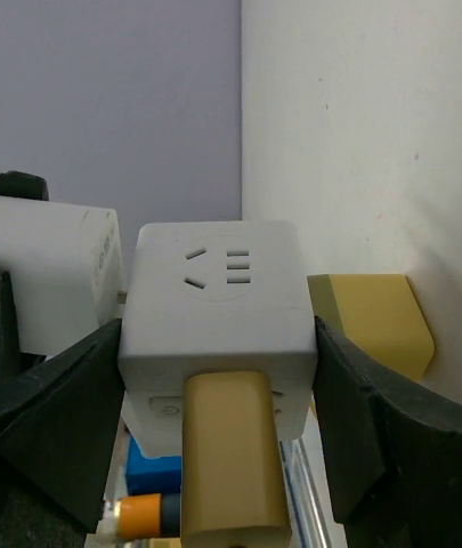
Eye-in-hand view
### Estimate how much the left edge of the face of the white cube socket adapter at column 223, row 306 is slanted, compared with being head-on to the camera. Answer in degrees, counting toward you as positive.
-1

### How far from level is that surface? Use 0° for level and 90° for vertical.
89°

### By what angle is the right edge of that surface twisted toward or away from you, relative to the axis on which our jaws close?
1° away

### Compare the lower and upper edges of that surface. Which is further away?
upper

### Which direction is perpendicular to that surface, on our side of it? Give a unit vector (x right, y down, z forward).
(0.00, -0.66, -0.76)

